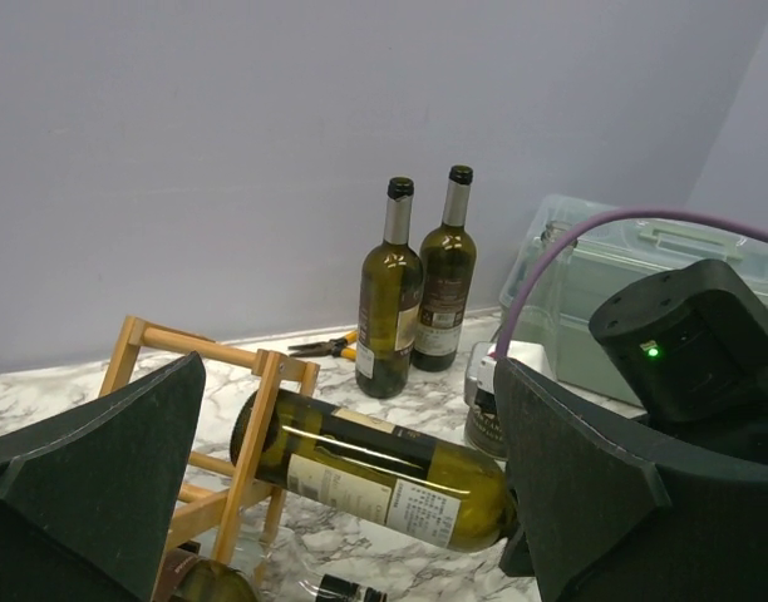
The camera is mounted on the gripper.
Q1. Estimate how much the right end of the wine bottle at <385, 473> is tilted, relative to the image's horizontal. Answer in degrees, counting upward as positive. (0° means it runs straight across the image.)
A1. -21

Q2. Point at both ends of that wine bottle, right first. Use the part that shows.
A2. <514, 523> and <264, 425>

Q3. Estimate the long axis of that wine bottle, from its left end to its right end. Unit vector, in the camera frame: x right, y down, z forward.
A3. (0.94, 0.29, -0.20)

